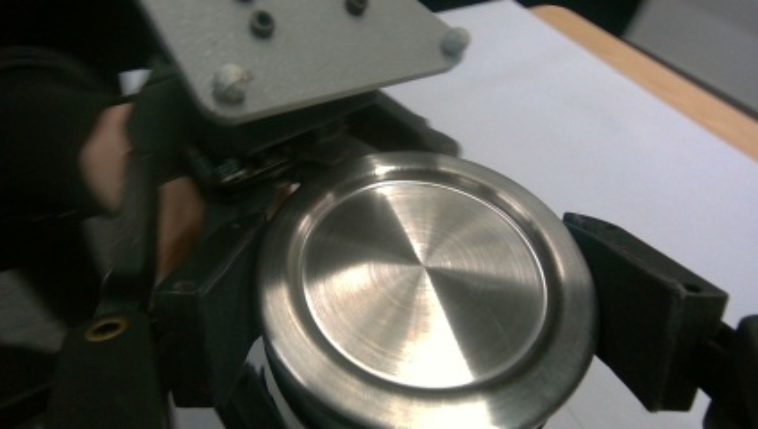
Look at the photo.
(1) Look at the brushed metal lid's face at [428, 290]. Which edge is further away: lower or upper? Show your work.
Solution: Normal (right, down, forward): [0.03, -0.56, -0.83]
Result: upper
